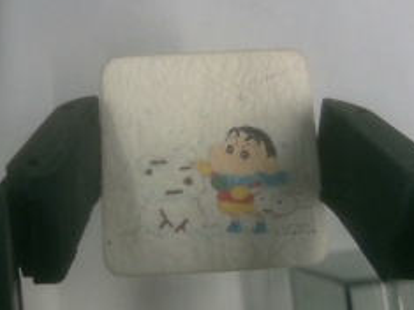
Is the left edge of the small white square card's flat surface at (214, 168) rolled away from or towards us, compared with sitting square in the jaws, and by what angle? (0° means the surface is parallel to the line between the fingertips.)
4 deg towards
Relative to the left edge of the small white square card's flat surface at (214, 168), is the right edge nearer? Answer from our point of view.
No
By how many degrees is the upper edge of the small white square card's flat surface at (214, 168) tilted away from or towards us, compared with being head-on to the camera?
3 deg towards
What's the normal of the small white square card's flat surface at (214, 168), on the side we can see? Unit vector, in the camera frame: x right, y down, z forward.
(0.16, 0.01, -0.99)
